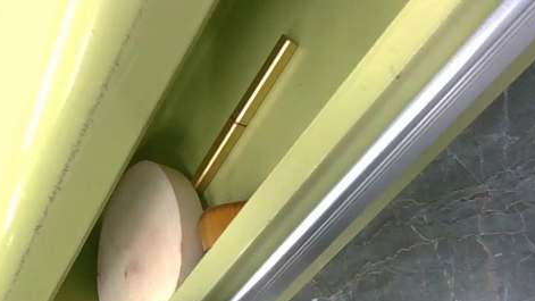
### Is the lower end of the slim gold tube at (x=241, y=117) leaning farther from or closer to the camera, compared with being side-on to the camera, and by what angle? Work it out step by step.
Ends: lower (x=195, y=190); upper (x=291, y=39)
Axis, upper to lower (right, down, forward): (-0.55, 0.76, 0.35)
Result: Farther by 20°.

